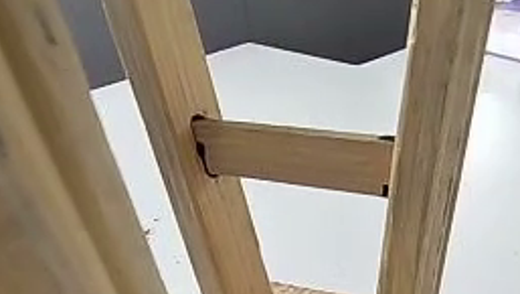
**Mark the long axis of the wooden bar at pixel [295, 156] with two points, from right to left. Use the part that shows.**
[391, 166] and [192, 145]

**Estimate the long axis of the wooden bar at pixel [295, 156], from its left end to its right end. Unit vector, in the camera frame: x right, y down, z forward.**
x=0.83, y=0.06, z=-0.55

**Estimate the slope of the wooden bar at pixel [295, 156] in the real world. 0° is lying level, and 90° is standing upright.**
3°

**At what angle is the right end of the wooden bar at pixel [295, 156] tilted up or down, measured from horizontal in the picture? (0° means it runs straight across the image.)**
6° down

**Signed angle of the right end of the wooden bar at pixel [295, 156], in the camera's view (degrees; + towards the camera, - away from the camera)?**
31

